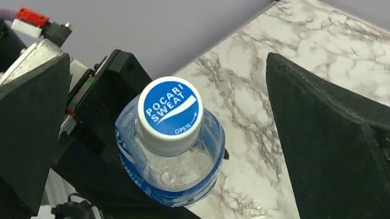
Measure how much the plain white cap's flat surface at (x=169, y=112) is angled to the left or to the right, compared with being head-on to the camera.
to the right by 4 degrees
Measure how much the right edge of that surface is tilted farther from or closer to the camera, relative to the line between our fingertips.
farther from the camera by 6 degrees
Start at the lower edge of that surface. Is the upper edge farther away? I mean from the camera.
yep
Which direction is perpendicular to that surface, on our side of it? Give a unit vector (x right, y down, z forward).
(0.13, -0.28, -0.95)
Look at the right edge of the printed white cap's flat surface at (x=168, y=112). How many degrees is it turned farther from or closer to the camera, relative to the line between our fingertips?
farther from the camera by 6 degrees
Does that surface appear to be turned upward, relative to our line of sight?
yep
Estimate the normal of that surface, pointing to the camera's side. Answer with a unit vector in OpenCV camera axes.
(0.13, -0.28, -0.95)
